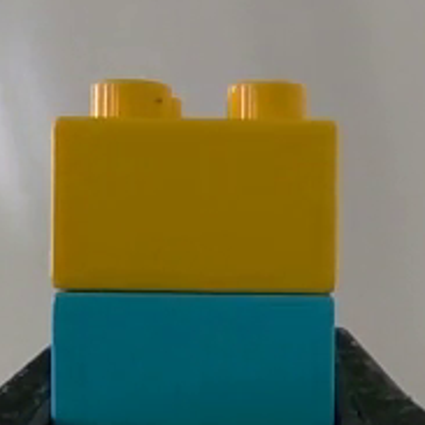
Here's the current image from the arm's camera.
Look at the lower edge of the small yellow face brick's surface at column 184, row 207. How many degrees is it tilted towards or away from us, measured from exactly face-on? 6 degrees towards us.
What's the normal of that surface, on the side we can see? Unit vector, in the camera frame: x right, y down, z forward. (0.01, -0.10, -0.99)
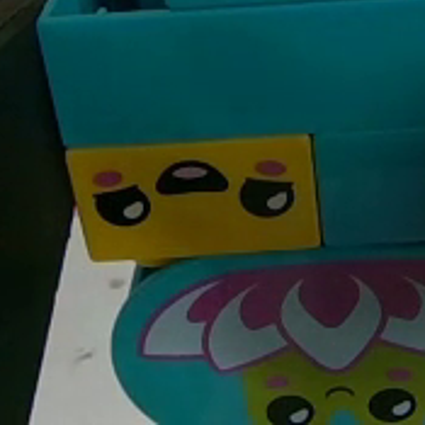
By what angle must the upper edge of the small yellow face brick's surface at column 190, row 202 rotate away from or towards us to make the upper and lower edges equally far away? Turn it 40 degrees away from us.
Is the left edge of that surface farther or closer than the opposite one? Farther.
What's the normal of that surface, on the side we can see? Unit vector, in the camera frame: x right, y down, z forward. (-0.11, 0.64, -0.76)
